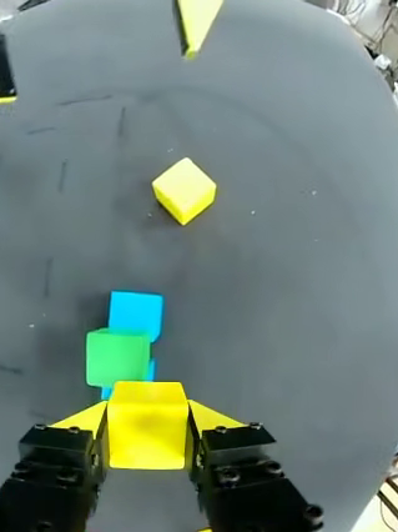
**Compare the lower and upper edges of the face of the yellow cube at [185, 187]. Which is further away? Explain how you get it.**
Normal (right, down, forward): x=0.06, y=-0.12, z=-0.99
Result: Upper

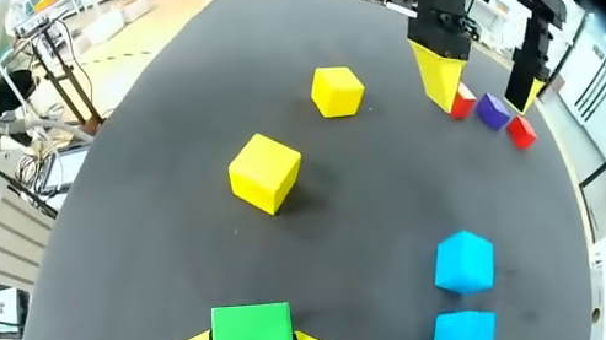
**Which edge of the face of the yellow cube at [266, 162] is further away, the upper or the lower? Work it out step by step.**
Normal (right, down, forward): x=0.11, y=-0.53, z=-0.84
Result: Upper

